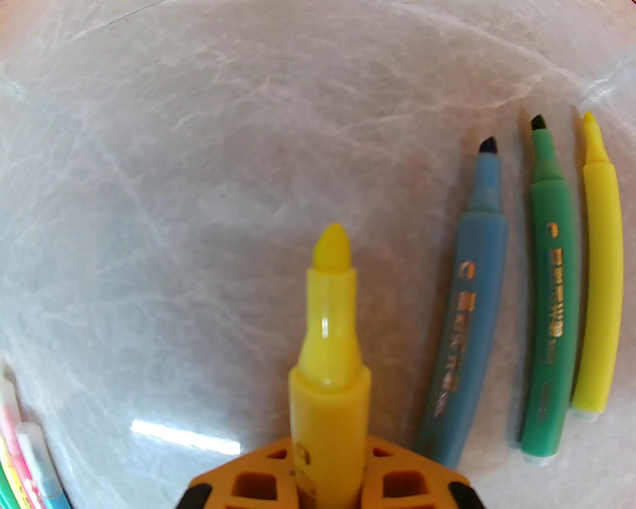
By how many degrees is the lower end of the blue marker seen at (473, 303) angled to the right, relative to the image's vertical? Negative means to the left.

-10

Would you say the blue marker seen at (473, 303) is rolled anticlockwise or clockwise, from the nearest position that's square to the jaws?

clockwise

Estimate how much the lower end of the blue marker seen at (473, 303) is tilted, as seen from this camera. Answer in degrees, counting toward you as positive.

2

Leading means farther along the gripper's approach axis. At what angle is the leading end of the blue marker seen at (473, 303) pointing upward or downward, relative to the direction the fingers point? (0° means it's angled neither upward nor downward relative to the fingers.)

upward by 60 degrees

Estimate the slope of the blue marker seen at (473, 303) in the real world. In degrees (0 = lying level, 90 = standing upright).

1 degree

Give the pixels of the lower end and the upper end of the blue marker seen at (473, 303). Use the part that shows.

(432, 464) and (487, 136)

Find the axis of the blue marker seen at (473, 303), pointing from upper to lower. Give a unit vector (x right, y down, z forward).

[-0.18, 0.98, -0.10]

